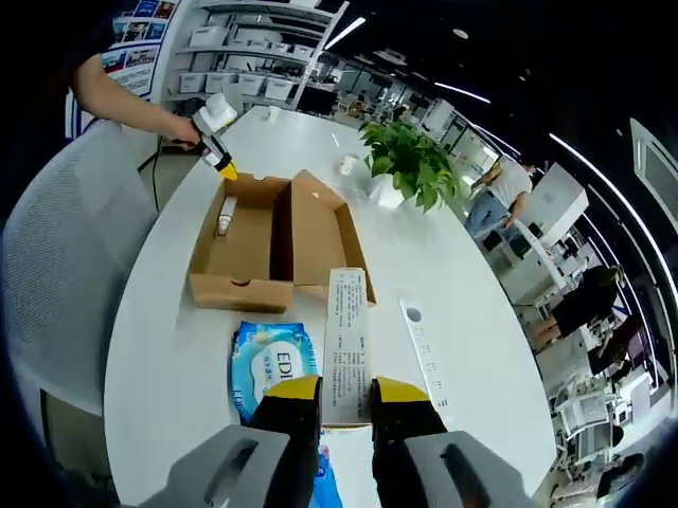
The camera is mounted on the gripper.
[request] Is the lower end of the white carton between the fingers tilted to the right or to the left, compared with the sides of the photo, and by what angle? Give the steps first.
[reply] Ends: lower (346, 427); upper (348, 268)
Result: 1° left
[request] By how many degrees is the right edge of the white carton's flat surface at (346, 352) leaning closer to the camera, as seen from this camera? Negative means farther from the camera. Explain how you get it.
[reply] Normal (right, down, forward): (0.03, -0.78, -0.63)
Result: -4
